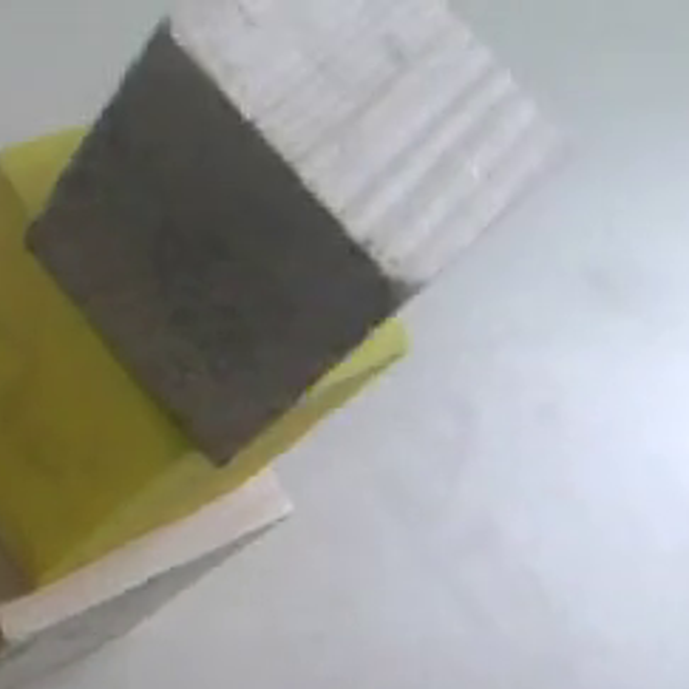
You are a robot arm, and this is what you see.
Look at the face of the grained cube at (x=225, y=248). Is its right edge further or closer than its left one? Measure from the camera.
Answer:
closer
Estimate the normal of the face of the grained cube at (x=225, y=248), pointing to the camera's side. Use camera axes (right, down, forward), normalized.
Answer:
x=-0.55, y=0.28, z=-0.79
